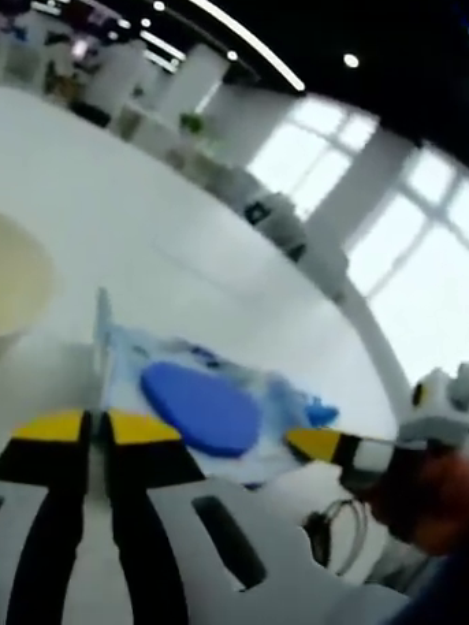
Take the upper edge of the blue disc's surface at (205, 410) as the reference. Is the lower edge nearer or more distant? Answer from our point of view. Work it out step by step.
Normal (right, down, forward): x=0.60, y=-0.73, z=-0.31
Result: Nearer
